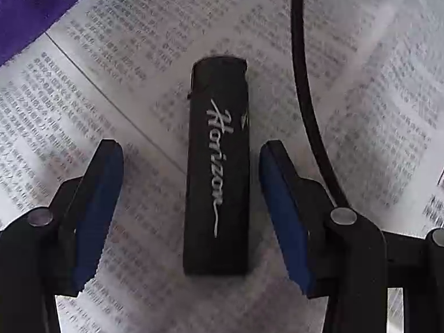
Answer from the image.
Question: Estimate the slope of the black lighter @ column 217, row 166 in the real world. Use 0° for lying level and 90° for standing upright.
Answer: 1 degree

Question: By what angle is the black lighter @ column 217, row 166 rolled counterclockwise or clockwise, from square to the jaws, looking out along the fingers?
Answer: clockwise by 4 degrees

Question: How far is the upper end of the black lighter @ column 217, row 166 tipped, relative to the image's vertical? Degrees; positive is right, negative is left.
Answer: 2

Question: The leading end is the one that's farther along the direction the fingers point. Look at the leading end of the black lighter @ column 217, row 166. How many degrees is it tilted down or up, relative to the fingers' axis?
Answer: up by 46 degrees

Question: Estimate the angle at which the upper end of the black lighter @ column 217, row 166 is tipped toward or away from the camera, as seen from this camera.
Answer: away from the camera by 12 degrees

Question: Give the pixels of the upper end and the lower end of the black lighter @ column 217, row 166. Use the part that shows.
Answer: column 220, row 55 and column 212, row 276

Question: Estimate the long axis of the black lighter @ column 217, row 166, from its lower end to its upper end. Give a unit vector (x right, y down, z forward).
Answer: x=0.02, y=-0.98, z=0.19

